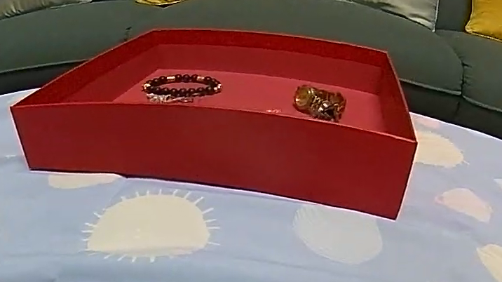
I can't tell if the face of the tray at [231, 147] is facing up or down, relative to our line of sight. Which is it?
Down.
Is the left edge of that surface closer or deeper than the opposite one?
Deeper.
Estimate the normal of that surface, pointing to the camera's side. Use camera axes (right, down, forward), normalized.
x=-0.22, y=0.40, z=-0.89
